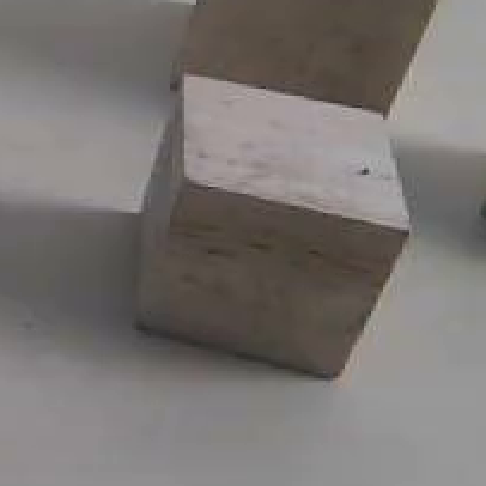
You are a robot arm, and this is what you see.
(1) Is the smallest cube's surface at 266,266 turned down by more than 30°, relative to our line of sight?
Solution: Yes.
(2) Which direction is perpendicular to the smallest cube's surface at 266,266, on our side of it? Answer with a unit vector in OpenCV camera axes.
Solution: (-0.02, 0.62, -0.79)
